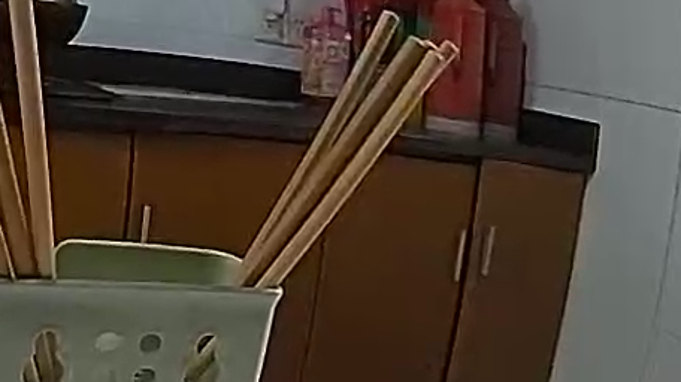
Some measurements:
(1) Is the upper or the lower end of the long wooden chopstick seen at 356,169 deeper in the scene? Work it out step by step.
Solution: Ends: upper 446,40; lower 259,295
Axis, lower to upper (right, down, forward): [0.62, -0.77, -0.18]
Result: the lower end
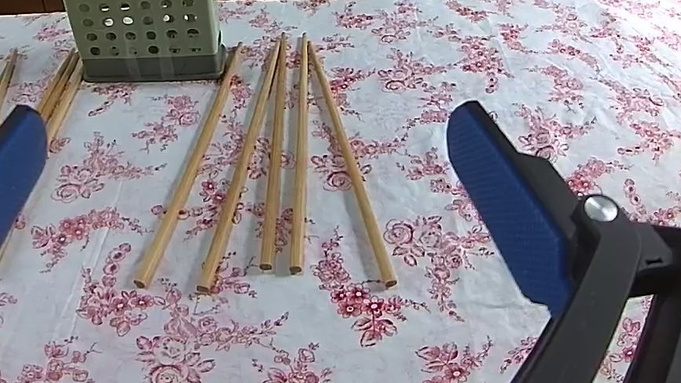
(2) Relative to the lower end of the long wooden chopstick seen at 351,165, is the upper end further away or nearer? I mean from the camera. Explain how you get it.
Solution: Ends: upper 309,43; lower 390,286
Axis, lower to upper (right, down, forward): [-0.21, -0.73, 0.65]
Result: further away
